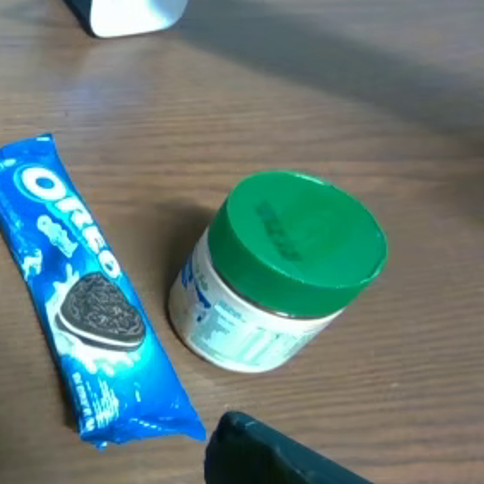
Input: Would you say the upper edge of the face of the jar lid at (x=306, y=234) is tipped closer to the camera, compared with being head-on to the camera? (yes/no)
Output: no
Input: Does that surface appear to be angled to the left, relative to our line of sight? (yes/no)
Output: no
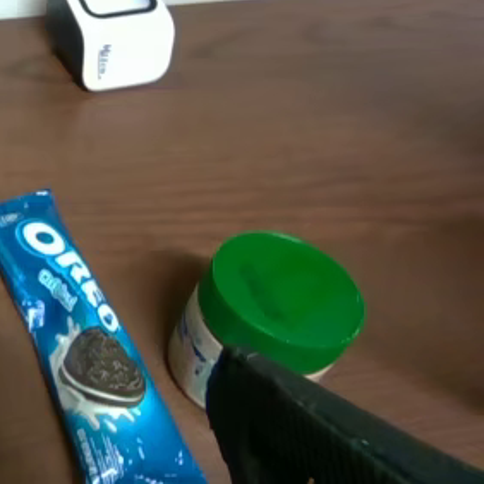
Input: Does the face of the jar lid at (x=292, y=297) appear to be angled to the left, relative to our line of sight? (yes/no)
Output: no
